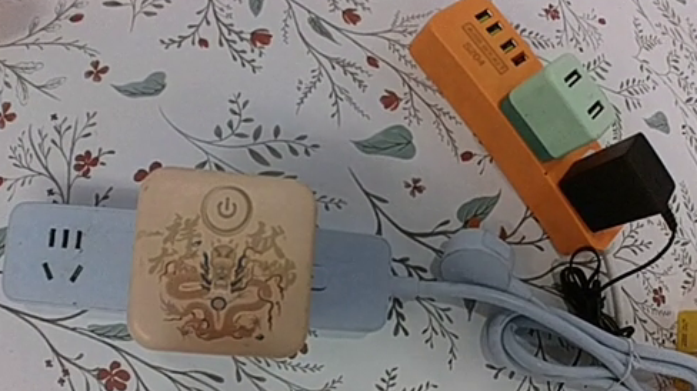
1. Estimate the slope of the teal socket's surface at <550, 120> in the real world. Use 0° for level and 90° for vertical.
89 deg
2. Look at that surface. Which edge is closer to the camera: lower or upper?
The upper edge
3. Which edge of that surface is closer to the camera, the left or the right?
The right edge
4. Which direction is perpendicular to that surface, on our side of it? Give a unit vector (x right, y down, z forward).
(-0.72, 0.60, -0.34)
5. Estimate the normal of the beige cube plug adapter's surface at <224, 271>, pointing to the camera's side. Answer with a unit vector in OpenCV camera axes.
(0.25, -0.19, -0.95)
